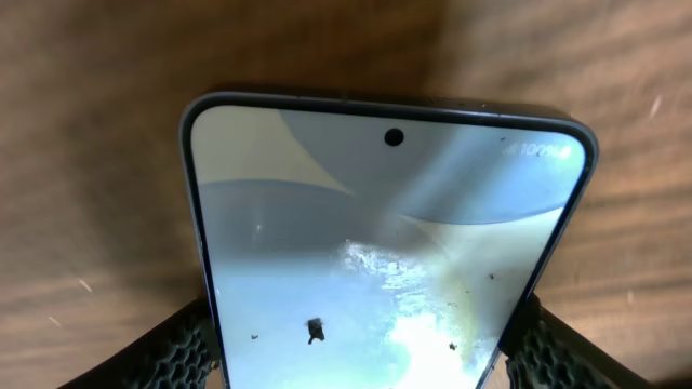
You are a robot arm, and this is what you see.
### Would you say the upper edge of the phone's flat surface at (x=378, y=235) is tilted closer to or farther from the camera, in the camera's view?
closer

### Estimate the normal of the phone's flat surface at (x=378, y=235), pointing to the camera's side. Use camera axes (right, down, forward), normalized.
[-0.01, 0.50, -0.87]

